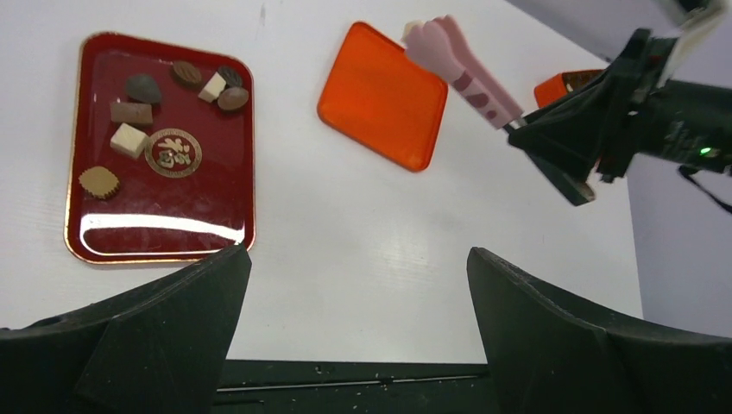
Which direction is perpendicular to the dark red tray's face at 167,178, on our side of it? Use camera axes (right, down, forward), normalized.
(0.46, -0.20, -0.86)
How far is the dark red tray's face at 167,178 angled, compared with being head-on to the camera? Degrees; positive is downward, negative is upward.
-15
